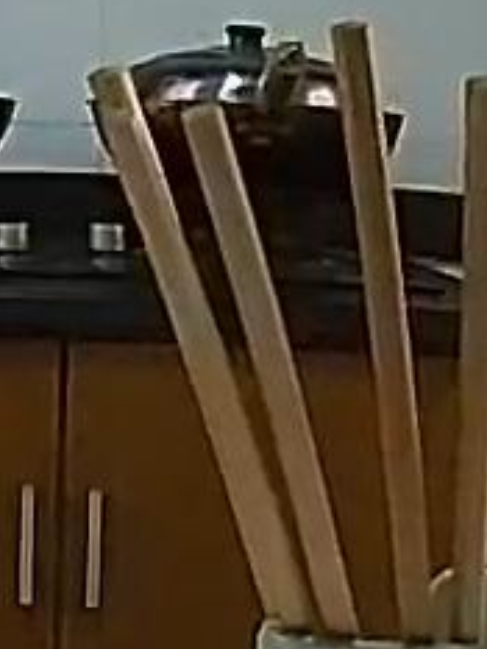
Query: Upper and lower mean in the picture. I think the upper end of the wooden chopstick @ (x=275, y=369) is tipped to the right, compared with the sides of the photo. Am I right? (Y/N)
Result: N
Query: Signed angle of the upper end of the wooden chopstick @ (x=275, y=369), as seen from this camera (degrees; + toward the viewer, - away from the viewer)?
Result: 30
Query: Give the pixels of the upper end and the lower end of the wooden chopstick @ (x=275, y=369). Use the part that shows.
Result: (x=199, y=100) and (x=343, y=641)
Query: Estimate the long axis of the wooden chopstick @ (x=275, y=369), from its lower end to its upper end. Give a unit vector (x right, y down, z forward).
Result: x=-0.23, y=-0.86, z=-0.46
